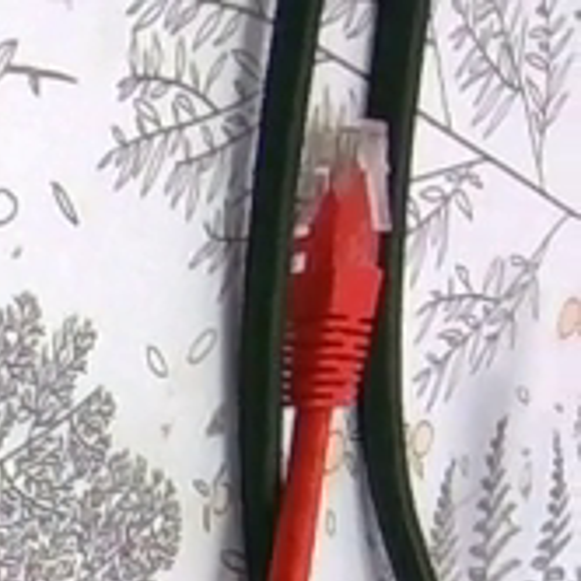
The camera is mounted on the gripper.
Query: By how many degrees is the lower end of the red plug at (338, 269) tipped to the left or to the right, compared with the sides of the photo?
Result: 10 deg left
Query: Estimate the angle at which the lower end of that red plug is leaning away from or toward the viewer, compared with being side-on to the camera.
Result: 7 deg toward
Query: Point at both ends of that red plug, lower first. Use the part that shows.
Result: (314, 407) and (365, 120)
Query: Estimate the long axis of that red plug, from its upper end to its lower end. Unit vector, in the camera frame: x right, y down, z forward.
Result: (-0.06, 0.99, -0.11)
